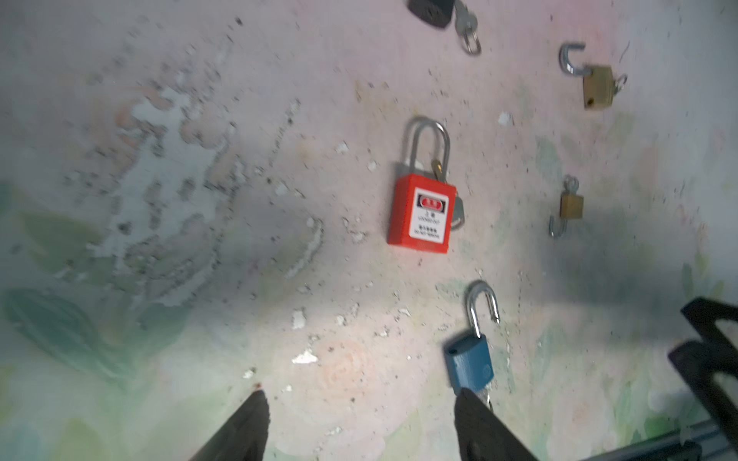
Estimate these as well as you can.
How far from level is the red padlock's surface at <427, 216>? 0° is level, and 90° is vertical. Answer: 0 degrees
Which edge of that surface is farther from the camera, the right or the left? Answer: the right edge
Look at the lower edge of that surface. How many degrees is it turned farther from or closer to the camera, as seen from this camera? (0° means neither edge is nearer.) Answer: closer to the camera by 4 degrees
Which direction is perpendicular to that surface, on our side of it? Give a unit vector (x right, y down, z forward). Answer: [0.38, -0.02, -0.93]
